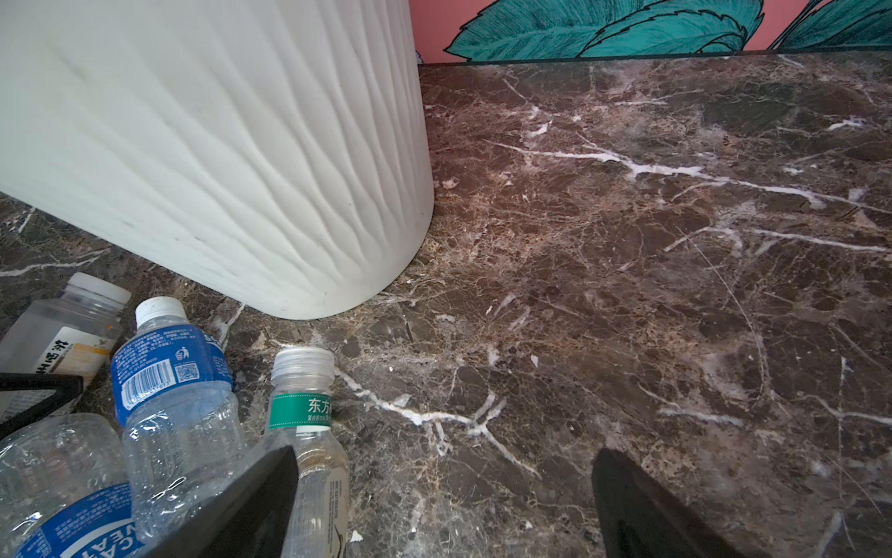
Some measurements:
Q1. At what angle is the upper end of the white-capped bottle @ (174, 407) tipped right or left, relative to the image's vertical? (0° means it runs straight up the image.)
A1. Left by 7°

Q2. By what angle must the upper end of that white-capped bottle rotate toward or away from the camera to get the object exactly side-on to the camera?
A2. Turn it toward the camera by 28°

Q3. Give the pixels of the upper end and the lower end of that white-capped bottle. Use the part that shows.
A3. (160, 296) and (190, 528)

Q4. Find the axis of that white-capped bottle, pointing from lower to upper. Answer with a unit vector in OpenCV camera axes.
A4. (-0.50, -0.74, 0.45)

